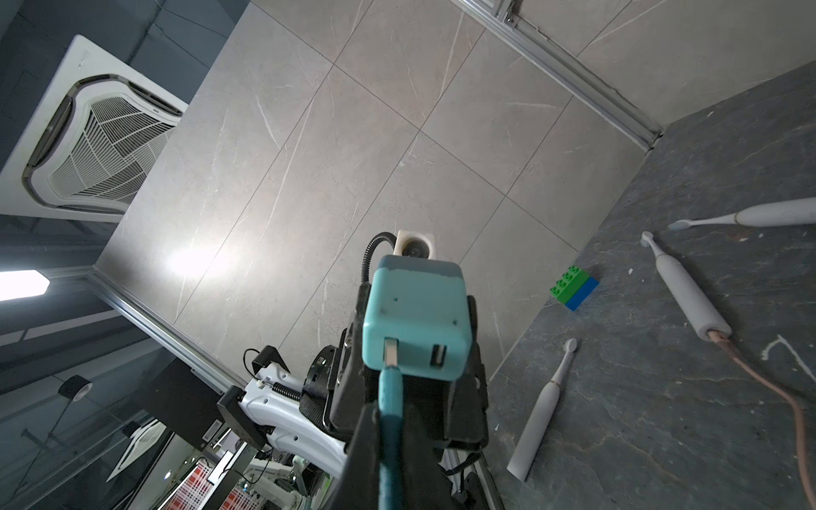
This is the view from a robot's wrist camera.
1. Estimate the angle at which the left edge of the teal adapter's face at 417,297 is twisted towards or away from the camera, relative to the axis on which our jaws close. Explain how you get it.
Normal (right, down, forward): x=0.10, y=-0.78, z=-0.62
Line between the fingertips: x=1.00, y=0.01, z=0.05
Result: Towards the camera by 3 degrees.
